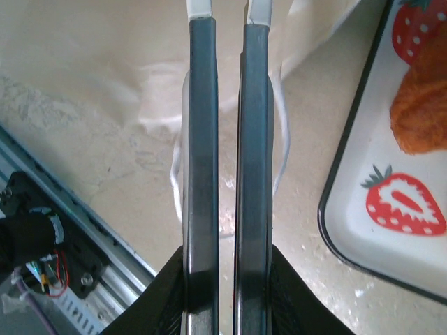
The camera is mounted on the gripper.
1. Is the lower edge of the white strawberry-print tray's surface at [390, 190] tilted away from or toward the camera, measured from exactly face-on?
away
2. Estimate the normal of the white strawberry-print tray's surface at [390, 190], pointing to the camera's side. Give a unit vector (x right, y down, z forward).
[-0.37, 0.07, -0.93]
